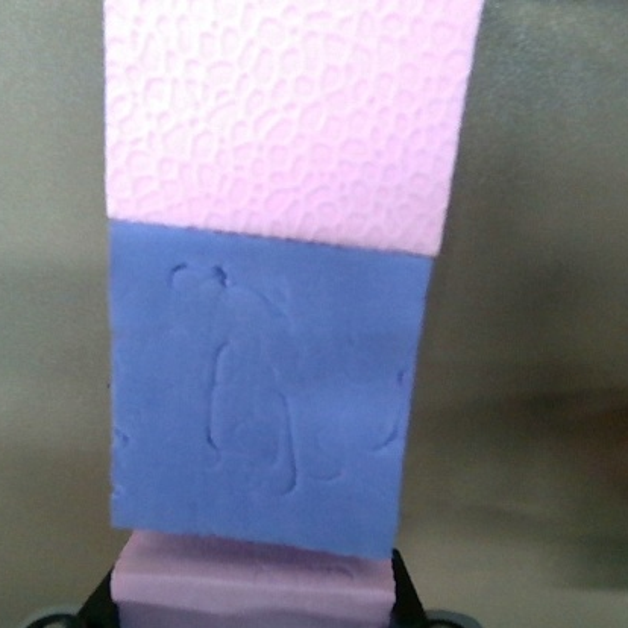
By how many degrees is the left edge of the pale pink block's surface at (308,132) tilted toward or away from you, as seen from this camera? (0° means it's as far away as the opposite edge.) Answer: Away by 3°
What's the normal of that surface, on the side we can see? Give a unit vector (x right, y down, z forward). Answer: [-0.04, 0.12, -0.99]
